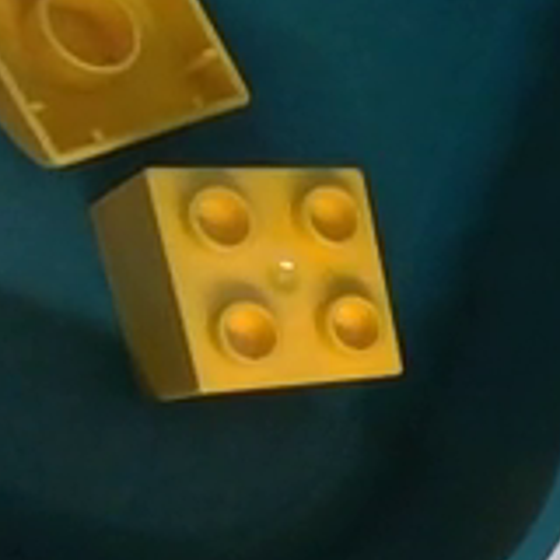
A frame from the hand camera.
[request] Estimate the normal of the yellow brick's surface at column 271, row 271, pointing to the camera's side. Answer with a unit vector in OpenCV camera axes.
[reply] x=0.27, y=-0.12, z=-0.96
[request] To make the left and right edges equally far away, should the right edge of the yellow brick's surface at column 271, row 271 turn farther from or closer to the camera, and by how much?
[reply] Turn it closer to the camera by 15 degrees.
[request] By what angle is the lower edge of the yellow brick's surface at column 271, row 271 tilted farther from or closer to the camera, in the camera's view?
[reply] Closer by 8 degrees.
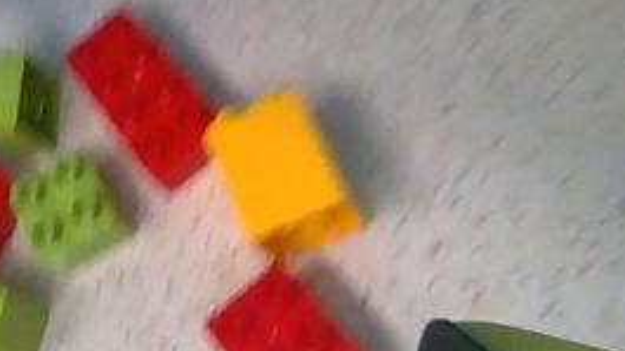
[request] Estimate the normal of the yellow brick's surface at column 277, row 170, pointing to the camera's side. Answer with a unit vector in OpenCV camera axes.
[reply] x=-0.23, y=-0.29, z=-0.93
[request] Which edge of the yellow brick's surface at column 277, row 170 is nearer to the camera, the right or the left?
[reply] Right.
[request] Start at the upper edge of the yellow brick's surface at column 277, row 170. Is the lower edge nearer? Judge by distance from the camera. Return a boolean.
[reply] True
